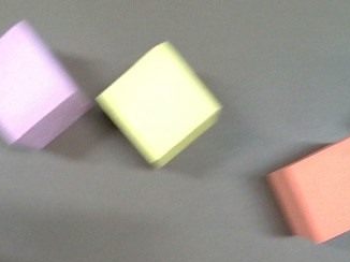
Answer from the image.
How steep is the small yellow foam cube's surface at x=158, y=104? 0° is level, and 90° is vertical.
1 degree.
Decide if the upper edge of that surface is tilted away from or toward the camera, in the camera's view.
Away.
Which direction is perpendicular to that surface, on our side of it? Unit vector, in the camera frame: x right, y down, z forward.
x=-0.04, y=-0.16, z=-0.99
